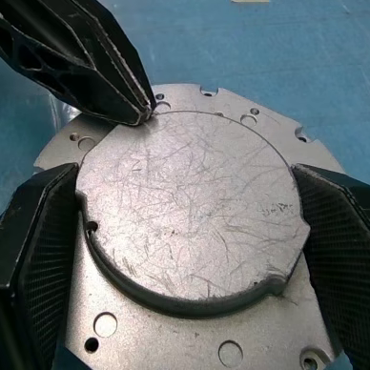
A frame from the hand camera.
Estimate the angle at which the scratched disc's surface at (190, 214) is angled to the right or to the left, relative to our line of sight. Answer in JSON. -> {"direction": "right", "degrees": 6}
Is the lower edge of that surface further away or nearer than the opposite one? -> nearer
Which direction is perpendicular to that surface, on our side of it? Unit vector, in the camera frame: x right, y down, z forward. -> (0.08, -0.55, -0.83)
